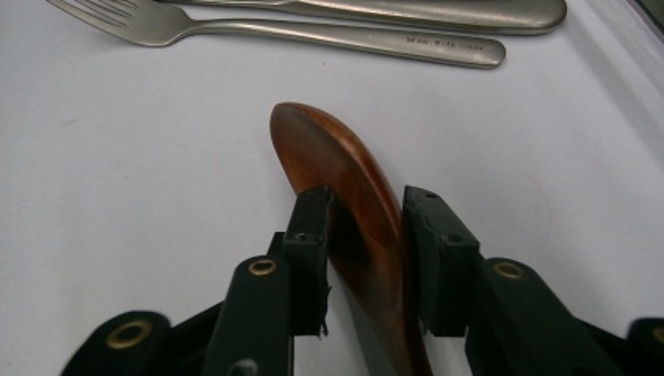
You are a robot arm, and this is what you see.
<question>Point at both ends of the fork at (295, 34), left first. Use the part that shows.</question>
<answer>(51, 17) and (505, 50)</answer>
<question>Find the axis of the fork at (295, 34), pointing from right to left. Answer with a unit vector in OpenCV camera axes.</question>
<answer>[-0.98, -0.13, 0.13]</answer>
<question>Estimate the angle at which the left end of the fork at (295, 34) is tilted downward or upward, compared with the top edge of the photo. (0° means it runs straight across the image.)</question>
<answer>4° up</answer>
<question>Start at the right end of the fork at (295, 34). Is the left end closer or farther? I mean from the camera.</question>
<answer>Farther</answer>
